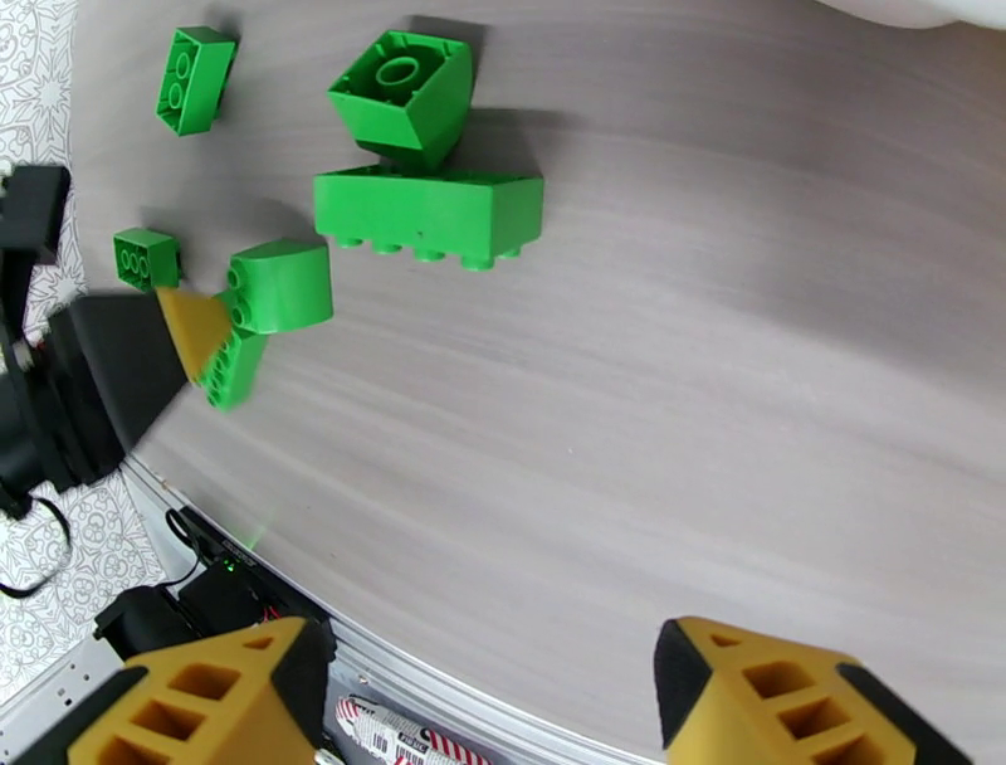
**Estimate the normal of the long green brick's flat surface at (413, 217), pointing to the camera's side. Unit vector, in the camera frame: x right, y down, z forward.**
(-0.46, 0.43, -0.78)

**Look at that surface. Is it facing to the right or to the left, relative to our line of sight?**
Left

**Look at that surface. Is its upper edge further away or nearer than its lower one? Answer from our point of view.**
Nearer

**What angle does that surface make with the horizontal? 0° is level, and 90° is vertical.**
2°

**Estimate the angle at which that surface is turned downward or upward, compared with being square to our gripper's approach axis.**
2° down

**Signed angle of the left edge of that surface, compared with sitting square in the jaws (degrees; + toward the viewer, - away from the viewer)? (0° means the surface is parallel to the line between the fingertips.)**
-28

